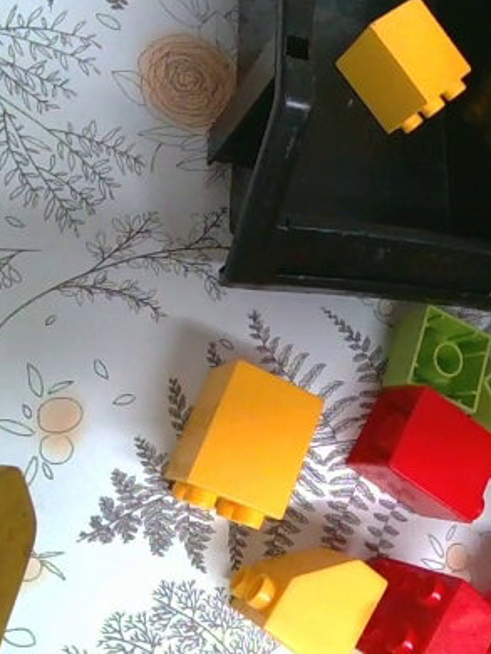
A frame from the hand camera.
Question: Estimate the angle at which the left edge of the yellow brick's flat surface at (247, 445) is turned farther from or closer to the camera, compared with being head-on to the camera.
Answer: 18° closer

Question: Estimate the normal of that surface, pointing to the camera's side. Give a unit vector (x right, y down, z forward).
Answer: [0.31, -0.15, -0.94]

